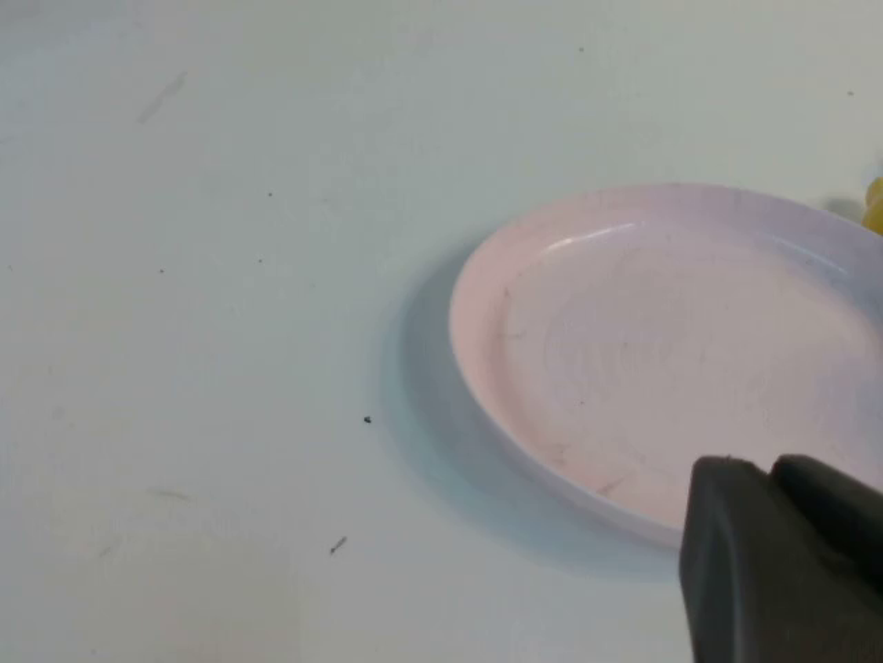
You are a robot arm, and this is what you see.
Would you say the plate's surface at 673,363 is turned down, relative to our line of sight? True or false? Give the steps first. Normal (right, down, forward): (-0.01, -0.74, -0.68)
Result: false
